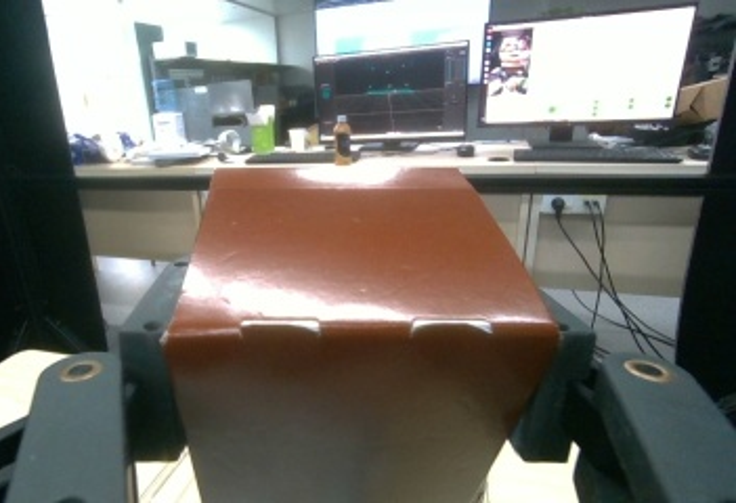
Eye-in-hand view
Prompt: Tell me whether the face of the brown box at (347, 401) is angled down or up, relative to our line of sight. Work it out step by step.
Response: Normal (right, down, forward): [0.17, 0.55, -0.82]
Result: Down.

